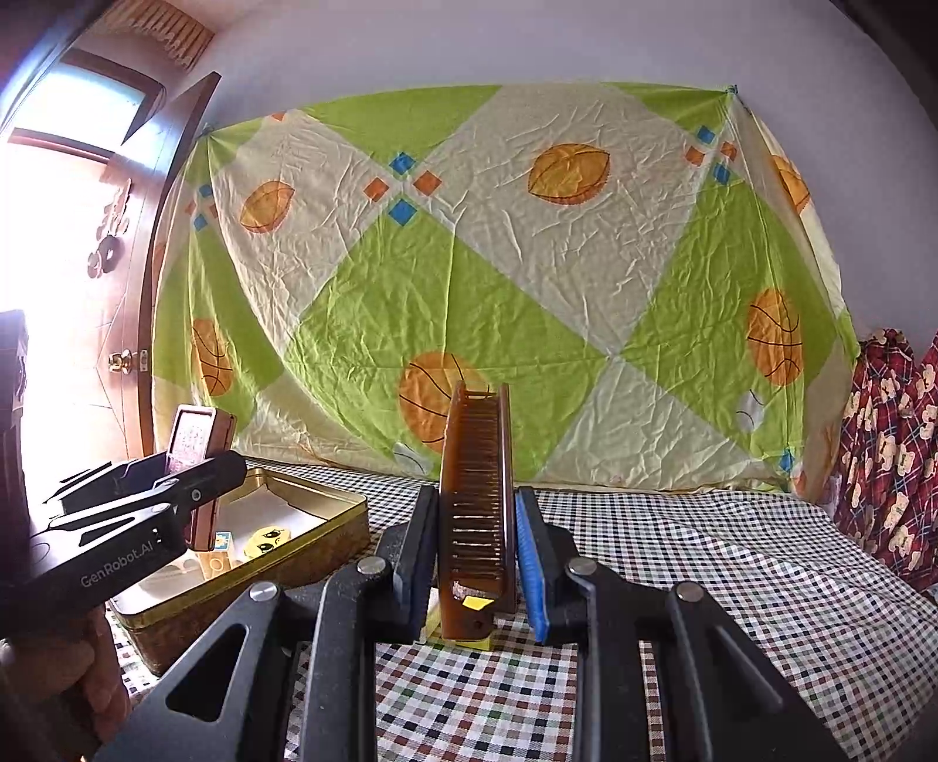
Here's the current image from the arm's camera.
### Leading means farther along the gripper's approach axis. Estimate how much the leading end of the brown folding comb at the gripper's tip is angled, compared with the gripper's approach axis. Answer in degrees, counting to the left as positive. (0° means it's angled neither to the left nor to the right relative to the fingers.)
-1

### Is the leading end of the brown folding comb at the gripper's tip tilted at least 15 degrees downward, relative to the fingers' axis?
No

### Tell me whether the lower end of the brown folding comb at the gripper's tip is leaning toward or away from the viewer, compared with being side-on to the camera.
Toward

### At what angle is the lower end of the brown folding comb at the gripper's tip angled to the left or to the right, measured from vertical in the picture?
0 degrees

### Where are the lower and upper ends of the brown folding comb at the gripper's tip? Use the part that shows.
<476, 640> and <478, 382>

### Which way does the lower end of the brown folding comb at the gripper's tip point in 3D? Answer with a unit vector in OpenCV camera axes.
(-0.02, 0.74, -0.67)

